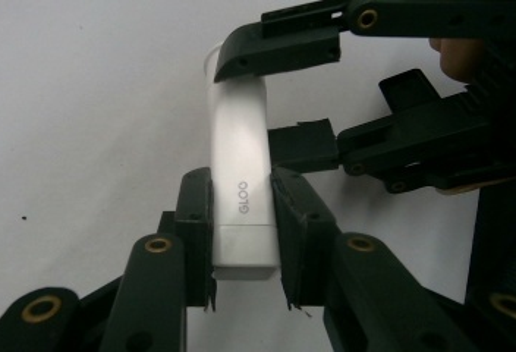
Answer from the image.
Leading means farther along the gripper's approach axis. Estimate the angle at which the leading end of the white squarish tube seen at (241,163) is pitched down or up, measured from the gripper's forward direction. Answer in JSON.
{"direction": "up", "degrees": 51}
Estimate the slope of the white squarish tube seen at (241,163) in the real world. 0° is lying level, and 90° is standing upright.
8 deg.
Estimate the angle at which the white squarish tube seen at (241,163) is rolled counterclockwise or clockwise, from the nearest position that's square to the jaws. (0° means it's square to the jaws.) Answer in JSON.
{"direction": "counterclockwise", "degrees": 2}
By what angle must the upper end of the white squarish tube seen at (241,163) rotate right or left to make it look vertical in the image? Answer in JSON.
{"turn": "right", "degrees": 4}
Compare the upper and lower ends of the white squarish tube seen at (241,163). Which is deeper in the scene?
The upper end.
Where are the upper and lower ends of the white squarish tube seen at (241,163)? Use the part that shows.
(232,44) and (250,279)
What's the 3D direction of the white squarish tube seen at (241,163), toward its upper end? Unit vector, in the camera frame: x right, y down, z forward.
x=-0.09, y=-0.93, z=0.36
